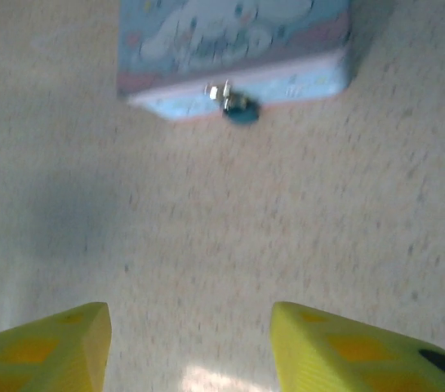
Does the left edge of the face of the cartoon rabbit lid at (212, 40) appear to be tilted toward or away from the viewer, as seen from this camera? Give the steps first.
Normal (right, down, forward): [-0.38, -0.06, -0.92]
Result: away
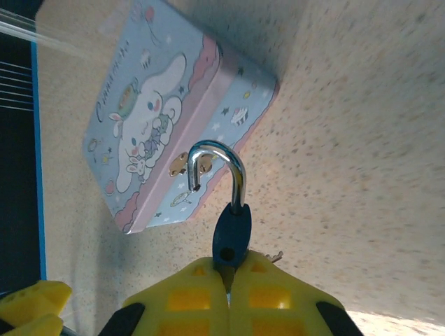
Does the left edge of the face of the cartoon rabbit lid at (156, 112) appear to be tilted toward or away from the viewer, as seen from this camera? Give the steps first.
Normal (right, down, forward): [-0.65, -0.02, -0.76]
Result: away
